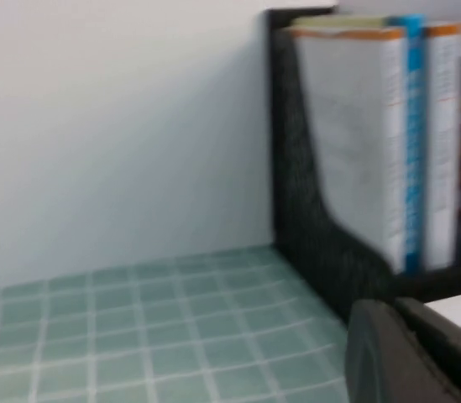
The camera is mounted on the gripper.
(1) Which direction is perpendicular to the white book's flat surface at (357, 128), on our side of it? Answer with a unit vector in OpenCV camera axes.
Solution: x=-0.94, y=0.22, z=-0.25
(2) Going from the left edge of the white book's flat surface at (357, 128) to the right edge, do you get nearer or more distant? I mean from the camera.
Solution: Nearer
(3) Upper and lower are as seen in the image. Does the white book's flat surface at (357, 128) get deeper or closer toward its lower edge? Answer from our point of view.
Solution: Deeper
